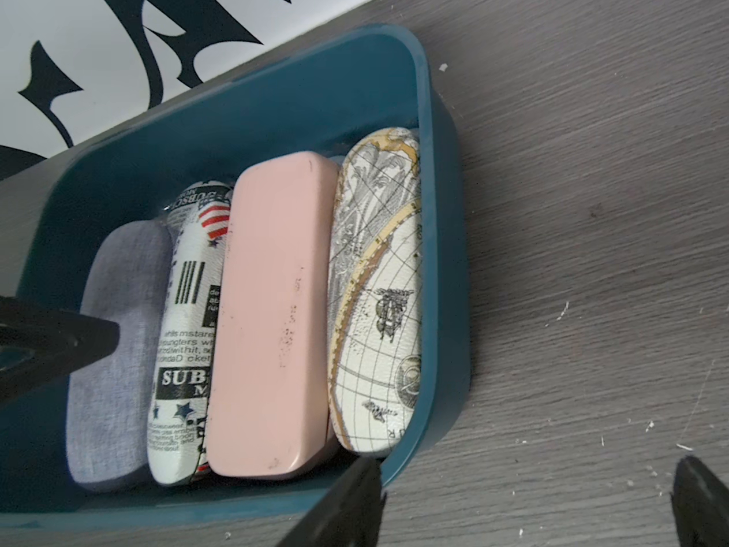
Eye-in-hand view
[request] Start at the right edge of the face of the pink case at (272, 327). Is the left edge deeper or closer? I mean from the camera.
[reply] Deeper.
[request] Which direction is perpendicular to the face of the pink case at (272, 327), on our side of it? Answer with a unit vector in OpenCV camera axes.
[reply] [-0.65, -0.17, -0.74]
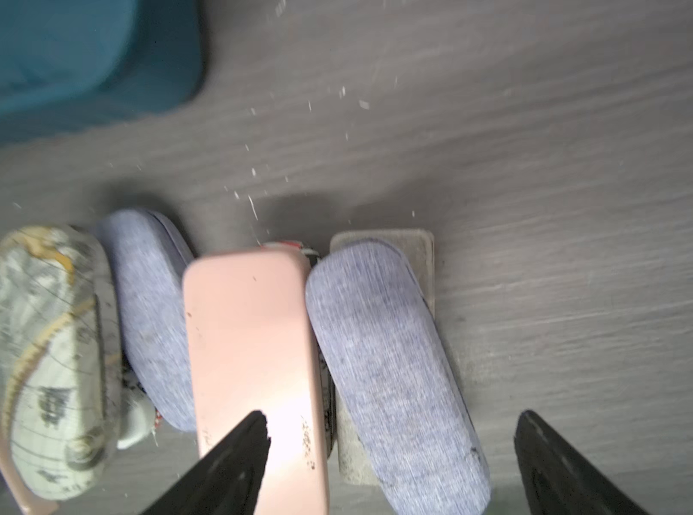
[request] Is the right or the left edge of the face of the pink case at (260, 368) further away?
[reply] The left edge.
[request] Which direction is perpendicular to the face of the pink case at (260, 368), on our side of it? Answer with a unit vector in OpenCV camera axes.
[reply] [-0.22, 0.05, -0.97]
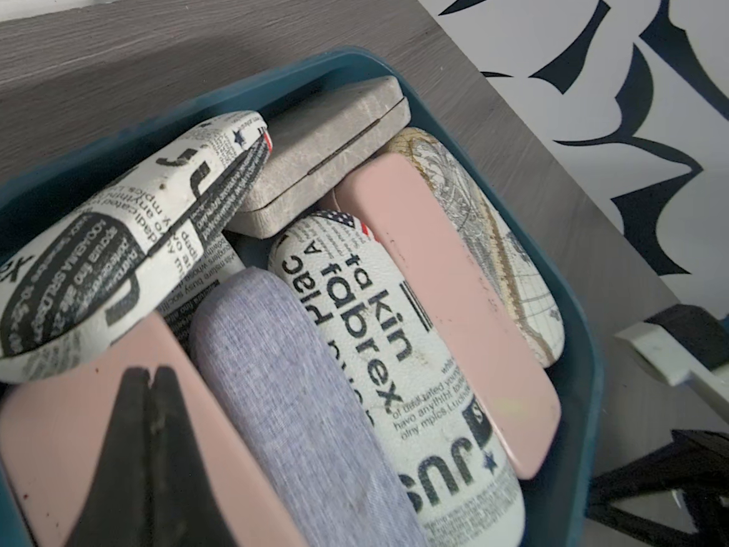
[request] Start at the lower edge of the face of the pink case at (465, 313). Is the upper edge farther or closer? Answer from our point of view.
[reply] Farther.
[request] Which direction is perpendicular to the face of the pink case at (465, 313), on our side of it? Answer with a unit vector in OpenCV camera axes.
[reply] [0.77, -0.25, -0.59]
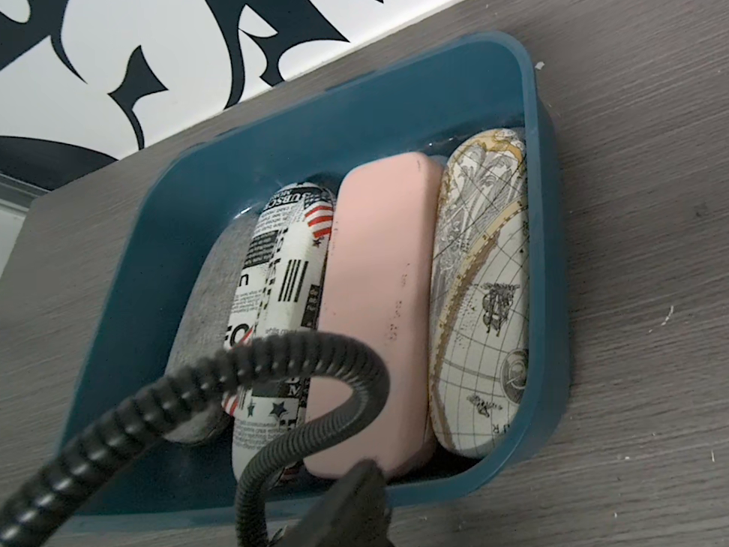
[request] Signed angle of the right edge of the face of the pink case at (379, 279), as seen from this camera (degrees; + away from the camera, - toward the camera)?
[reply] -44
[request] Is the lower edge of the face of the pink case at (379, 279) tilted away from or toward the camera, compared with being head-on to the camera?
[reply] Toward the camera.
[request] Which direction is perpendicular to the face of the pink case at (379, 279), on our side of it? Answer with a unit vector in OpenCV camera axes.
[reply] [-0.70, -0.24, -0.68]
